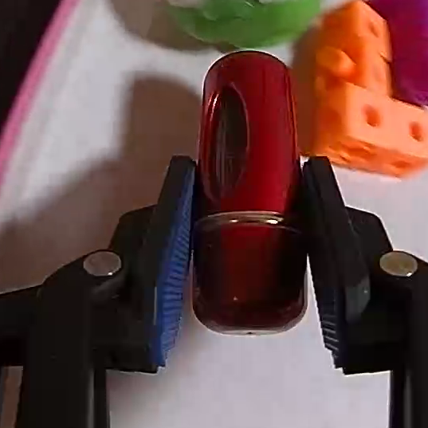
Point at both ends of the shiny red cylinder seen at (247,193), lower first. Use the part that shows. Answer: (249,333) and (245,51)
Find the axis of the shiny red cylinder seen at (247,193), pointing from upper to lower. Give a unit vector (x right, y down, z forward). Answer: (-0.02, 0.96, -0.29)
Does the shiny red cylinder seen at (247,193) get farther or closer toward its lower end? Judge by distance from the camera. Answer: closer
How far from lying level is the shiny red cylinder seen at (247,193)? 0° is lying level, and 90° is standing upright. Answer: 1°
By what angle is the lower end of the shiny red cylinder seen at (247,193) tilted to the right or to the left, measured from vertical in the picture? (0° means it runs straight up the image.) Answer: to the right by 1°
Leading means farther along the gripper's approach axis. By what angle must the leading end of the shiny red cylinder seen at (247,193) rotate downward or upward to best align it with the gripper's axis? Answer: turn it downward by 38°
